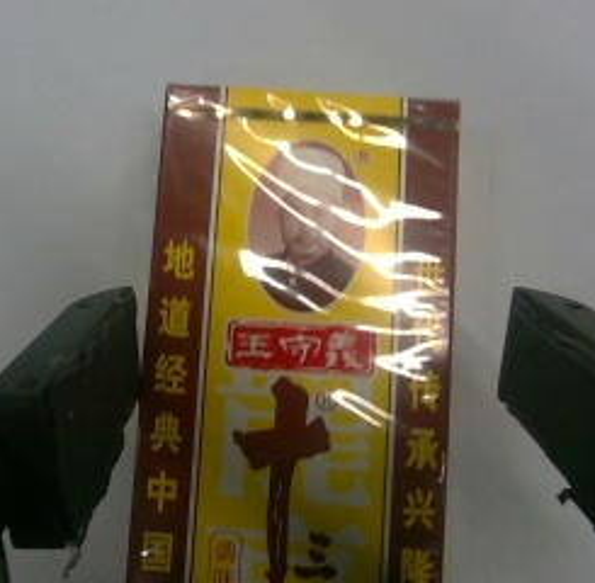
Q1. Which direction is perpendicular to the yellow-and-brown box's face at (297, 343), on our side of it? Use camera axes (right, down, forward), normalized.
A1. x=0.02, y=-0.06, z=-1.00

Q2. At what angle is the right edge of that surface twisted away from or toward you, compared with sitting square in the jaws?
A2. toward by 2 degrees

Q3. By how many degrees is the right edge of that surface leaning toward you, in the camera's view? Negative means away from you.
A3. -1

